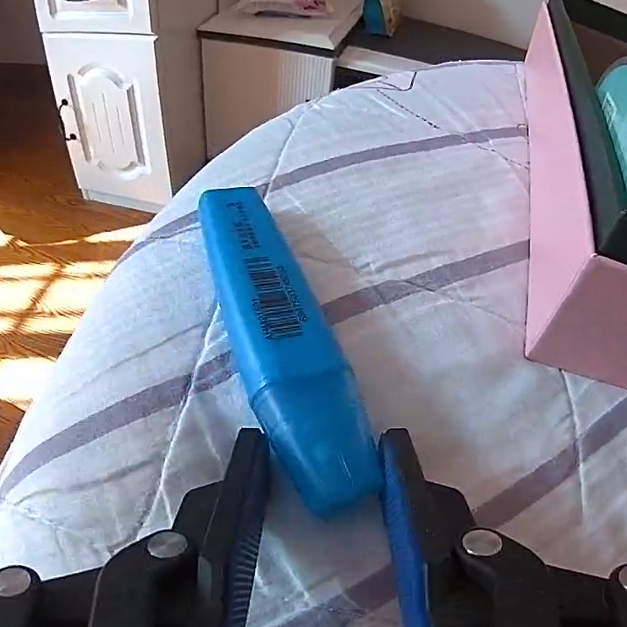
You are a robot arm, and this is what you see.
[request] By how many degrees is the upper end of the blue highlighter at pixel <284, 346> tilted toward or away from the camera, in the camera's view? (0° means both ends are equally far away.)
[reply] Away by 39°
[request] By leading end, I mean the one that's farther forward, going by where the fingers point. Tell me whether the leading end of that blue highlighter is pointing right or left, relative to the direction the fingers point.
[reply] Left
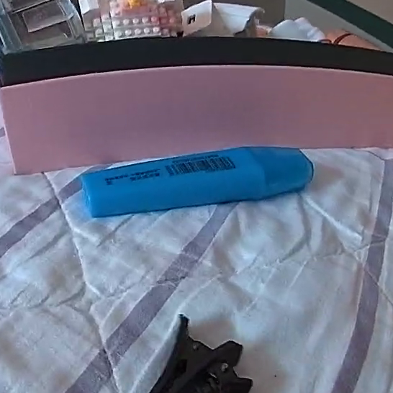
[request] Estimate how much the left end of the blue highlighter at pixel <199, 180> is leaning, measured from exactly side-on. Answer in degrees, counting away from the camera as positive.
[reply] -19
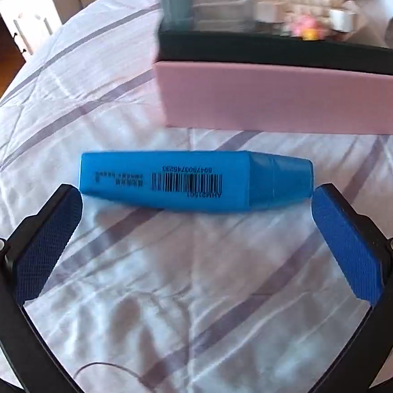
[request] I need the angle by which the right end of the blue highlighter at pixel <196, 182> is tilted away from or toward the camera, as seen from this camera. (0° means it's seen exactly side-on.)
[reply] Toward by 6°
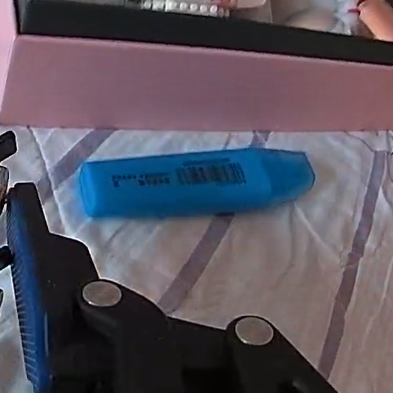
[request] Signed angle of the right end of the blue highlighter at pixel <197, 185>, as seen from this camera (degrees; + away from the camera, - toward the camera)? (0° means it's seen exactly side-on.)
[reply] 30
